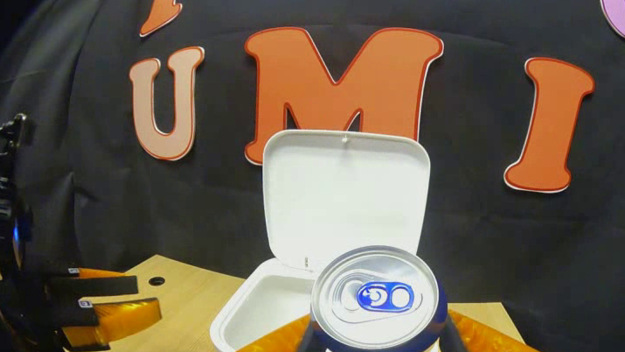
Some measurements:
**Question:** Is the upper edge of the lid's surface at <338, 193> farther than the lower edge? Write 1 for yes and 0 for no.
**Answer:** 0

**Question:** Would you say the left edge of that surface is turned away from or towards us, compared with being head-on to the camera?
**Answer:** away from us

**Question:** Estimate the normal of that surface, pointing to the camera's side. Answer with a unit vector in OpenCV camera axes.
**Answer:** x=-0.24, y=0.26, z=-0.94

